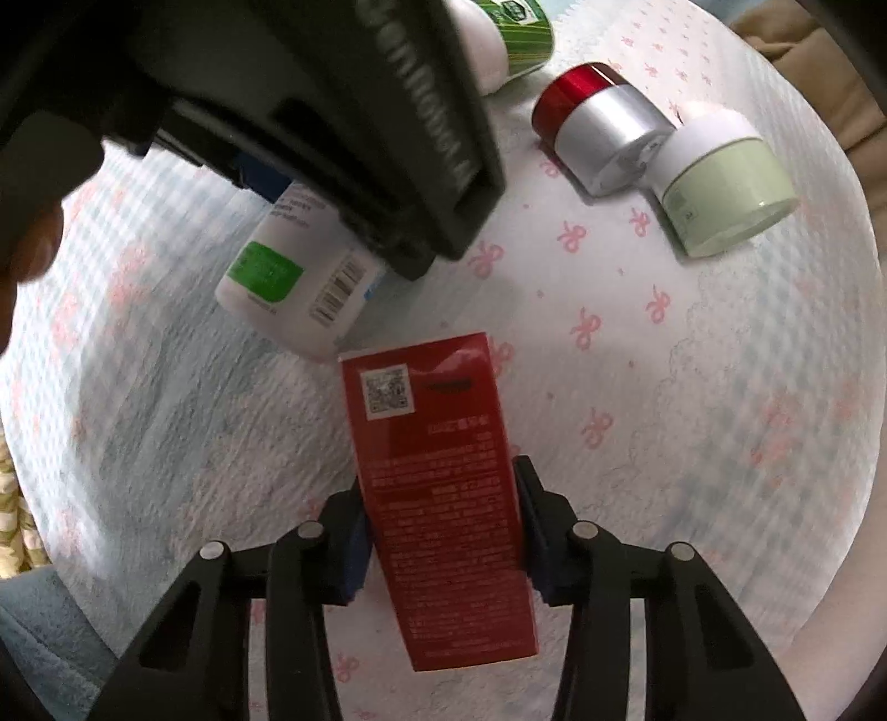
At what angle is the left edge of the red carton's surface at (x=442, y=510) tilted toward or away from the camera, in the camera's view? 2 degrees away from the camera
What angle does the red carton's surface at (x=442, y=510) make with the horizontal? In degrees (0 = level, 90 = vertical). 2 degrees
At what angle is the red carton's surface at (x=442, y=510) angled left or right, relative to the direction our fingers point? 2 degrees left
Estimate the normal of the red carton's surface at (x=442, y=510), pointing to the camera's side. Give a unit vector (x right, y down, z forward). x=-0.03, y=-0.11, z=-0.99
